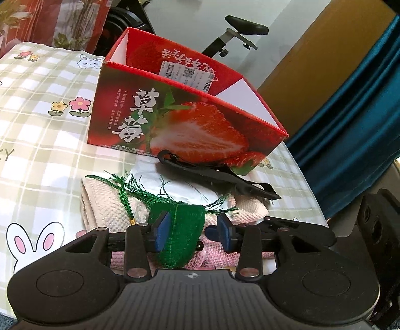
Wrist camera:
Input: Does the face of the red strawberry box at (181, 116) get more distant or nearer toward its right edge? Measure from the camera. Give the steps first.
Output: Normal (right, down, forward): [0.19, 0.78, -0.60]
Result: More distant
